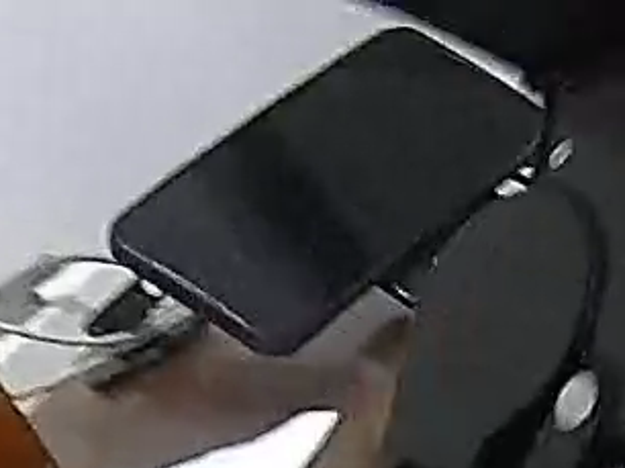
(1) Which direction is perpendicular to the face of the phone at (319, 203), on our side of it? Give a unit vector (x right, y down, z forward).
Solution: x=0.15, y=-0.52, z=-0.84
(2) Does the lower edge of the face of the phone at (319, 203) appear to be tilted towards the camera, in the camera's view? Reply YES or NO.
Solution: YES
